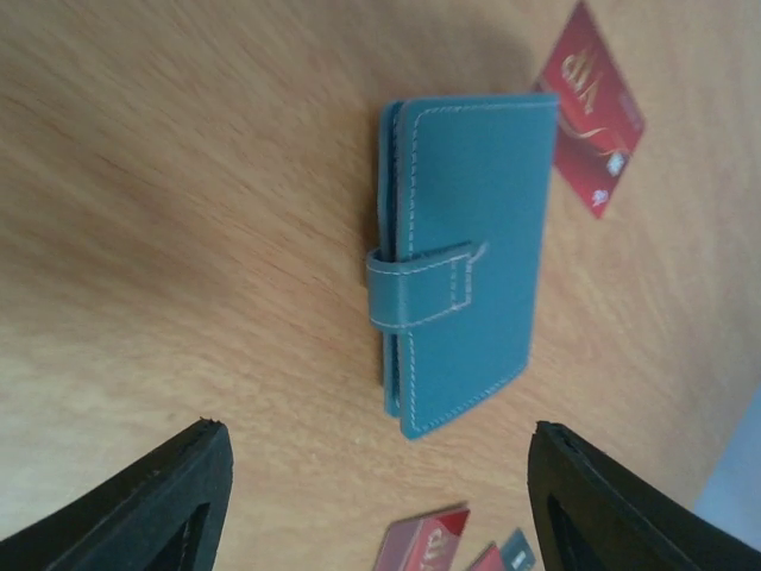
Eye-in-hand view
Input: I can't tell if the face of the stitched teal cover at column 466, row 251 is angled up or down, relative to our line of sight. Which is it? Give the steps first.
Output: Normal (right, down, forward): x=0.64, y=0.28, z=-0.72
Result: Down
